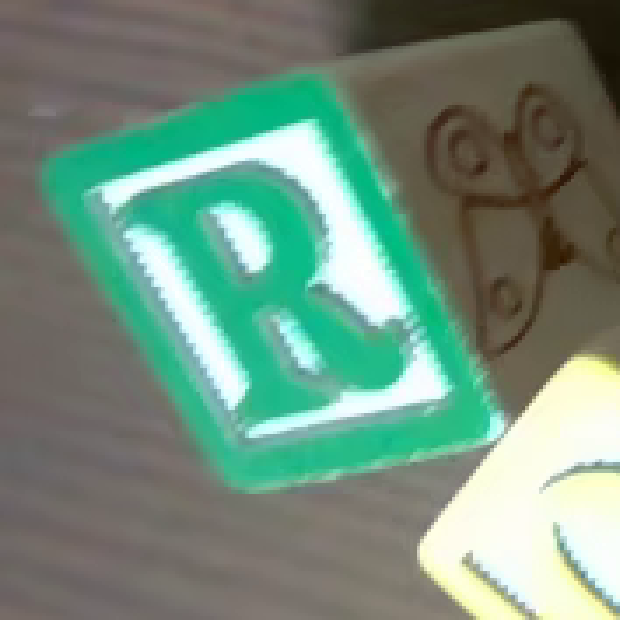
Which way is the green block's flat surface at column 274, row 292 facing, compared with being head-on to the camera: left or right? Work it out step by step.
Normal (right, down, forward): (-0.66, 0.33, -0.67)
Result: Left.
